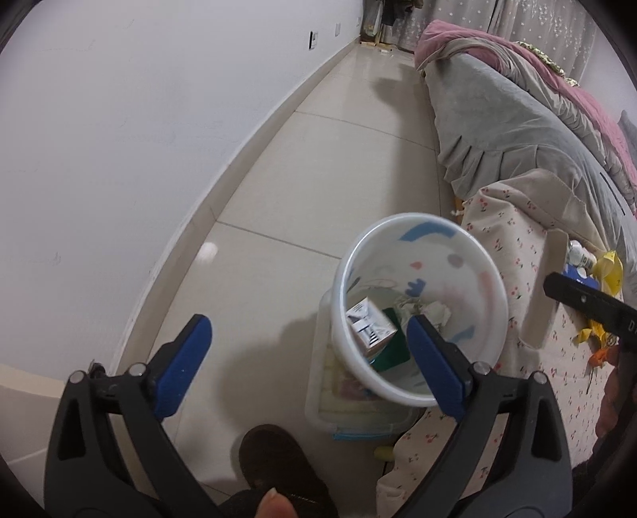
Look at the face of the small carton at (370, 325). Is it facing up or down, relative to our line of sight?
up
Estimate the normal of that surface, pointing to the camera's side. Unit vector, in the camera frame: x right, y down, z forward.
(-0.09, -0.63, -0.77)
